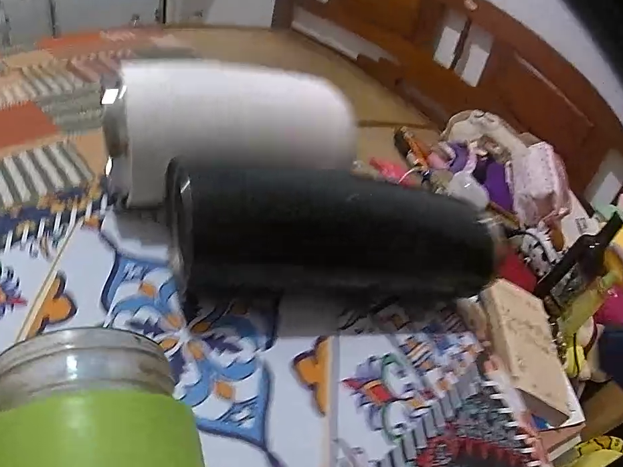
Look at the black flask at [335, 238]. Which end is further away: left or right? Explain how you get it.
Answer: Ends: right [498, 270]; left [166, 227]
Axis, left to right (right, down, forward): (0.86, 0.06, 0.51)
Result: The right end.
